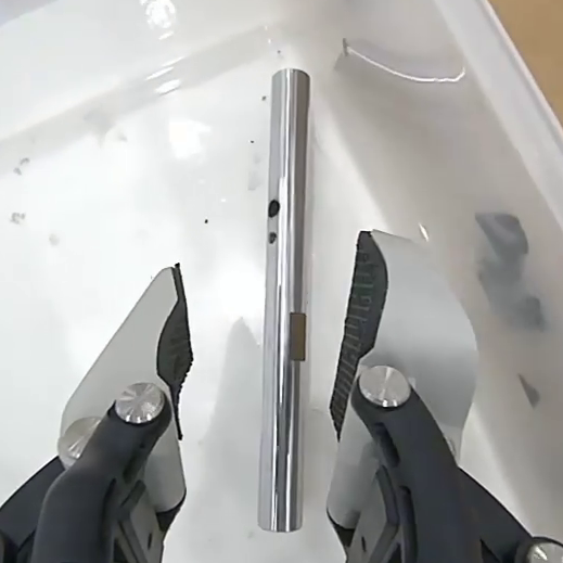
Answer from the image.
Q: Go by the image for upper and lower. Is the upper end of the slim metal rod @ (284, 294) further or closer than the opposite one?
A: further
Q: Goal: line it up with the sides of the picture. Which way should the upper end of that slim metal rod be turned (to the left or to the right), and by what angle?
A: turn it to the left by 1°
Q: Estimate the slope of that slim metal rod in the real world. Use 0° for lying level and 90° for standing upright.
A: 0°
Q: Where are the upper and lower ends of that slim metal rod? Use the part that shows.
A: (287, 68) and (278, 532)
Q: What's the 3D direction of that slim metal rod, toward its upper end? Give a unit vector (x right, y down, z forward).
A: [0.02, -0.99, 0.16]
